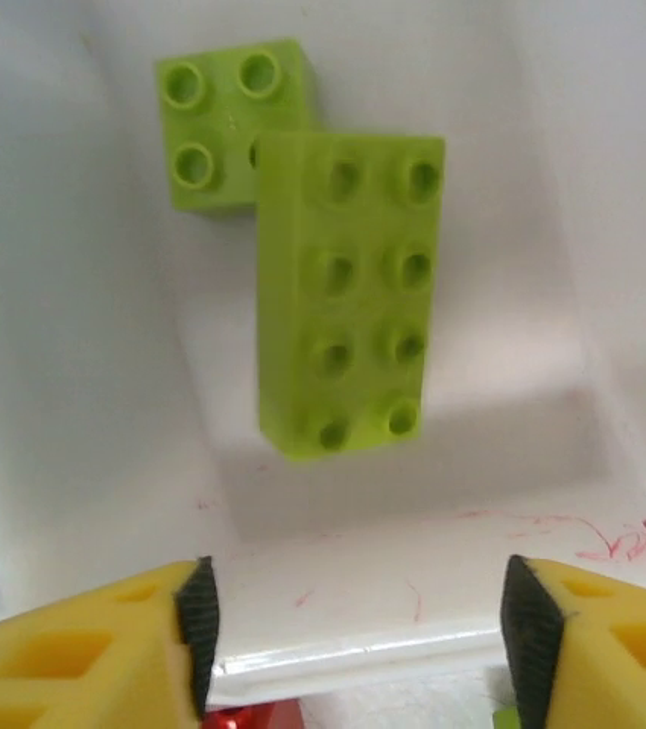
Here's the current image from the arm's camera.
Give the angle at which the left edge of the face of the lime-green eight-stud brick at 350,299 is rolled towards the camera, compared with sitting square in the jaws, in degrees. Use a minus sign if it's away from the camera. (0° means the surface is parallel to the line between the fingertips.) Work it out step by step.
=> Normal (right, down, forward): (0.39, 0.18, -0.90)
Line between the fingertips: (1.00, -0.01, -0.06)
Result: 26
